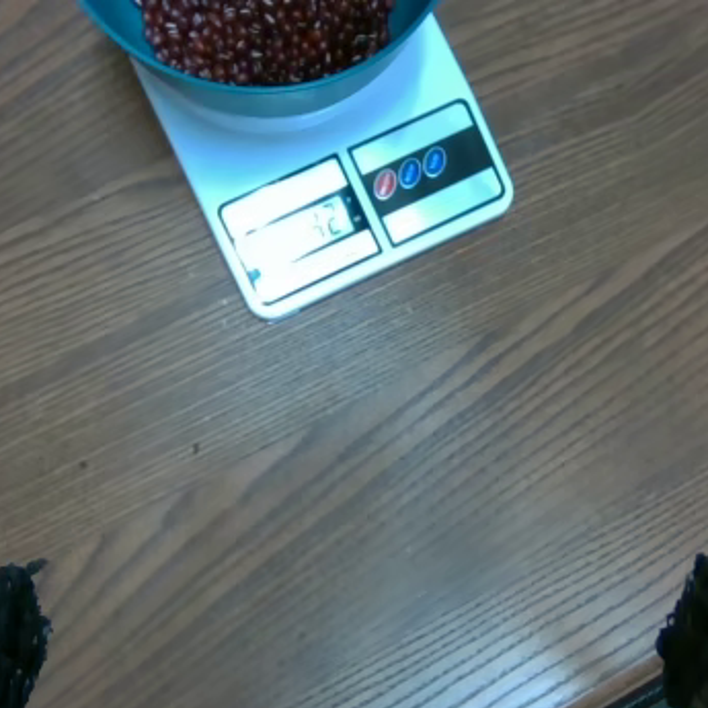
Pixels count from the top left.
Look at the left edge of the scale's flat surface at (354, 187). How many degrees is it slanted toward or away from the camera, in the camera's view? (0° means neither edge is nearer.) 4 degrees toward the camera
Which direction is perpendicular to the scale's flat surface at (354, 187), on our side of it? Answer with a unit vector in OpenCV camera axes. x=0.07, y=0.00, z=-1.00
